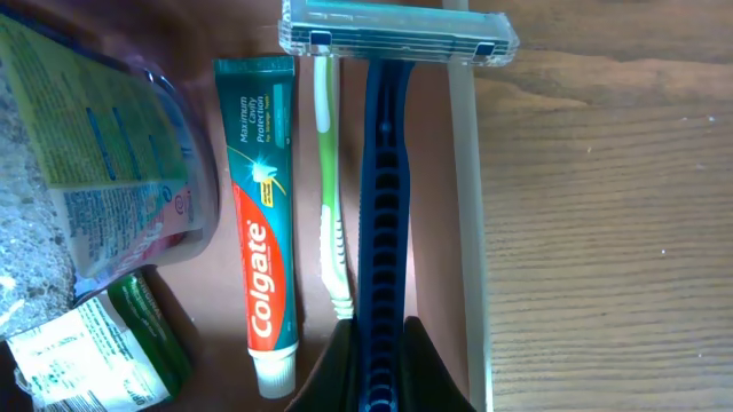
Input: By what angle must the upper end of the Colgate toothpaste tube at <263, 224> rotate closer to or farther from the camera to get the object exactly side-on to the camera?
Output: turn it 2 degrees farther from the camera
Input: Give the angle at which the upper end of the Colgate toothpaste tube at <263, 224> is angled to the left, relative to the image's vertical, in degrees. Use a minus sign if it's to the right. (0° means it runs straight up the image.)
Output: 5
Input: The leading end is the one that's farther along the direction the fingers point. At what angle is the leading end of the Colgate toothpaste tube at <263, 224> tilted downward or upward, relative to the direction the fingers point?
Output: 64 degrees up
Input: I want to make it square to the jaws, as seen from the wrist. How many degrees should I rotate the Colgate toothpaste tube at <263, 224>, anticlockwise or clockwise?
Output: turn it 6 degrees clockwise
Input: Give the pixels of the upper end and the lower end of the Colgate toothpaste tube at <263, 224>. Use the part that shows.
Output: <249, 55> and <280, 397>
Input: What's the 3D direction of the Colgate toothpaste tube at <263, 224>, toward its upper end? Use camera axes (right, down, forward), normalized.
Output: x=-0.09, y=-1.00, z=0.00
